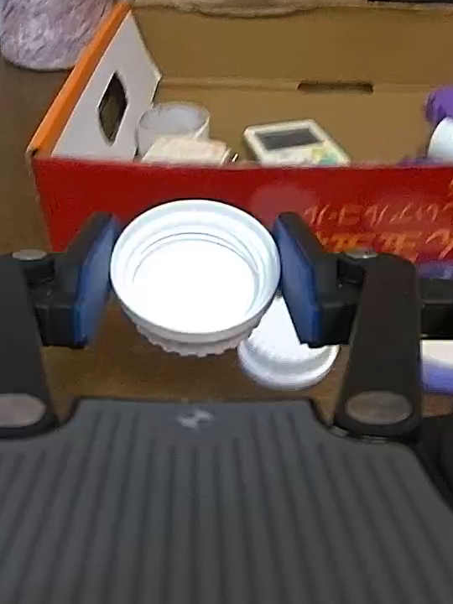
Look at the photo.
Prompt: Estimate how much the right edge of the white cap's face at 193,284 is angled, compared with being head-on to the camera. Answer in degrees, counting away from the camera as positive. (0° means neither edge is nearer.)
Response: 3

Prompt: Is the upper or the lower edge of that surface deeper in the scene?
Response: the upper edge

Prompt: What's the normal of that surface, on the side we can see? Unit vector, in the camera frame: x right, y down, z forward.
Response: [0.10, -0.37, -0.92]

